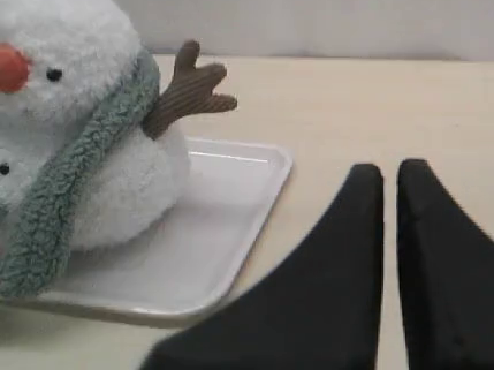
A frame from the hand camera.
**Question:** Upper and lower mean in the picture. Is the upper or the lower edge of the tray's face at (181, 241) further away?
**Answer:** the upper edge

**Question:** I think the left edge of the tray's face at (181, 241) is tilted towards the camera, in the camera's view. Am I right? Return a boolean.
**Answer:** false

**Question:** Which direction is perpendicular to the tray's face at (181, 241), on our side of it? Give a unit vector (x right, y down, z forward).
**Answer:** x=-0.08, y=-0.81, z=-0.58

